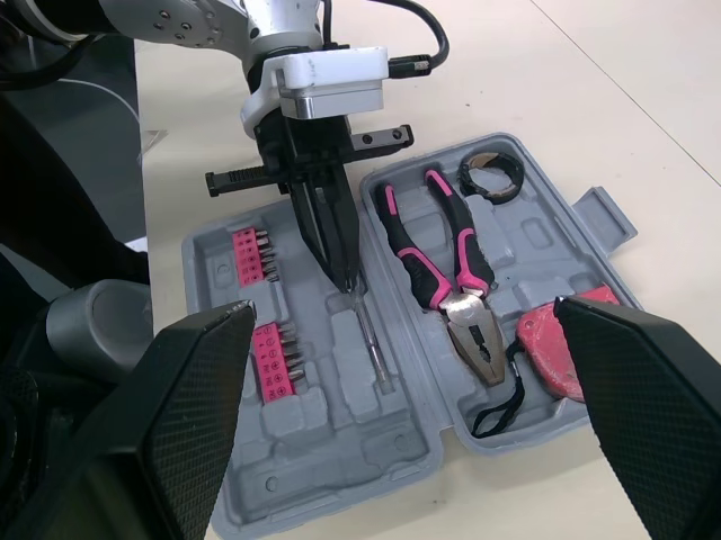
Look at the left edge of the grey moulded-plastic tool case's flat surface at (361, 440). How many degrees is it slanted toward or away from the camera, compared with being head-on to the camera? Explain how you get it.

Normal (right, down, forward): x=-0.18, y=-0.49, z=-0.85
Result: 11 degrees away.

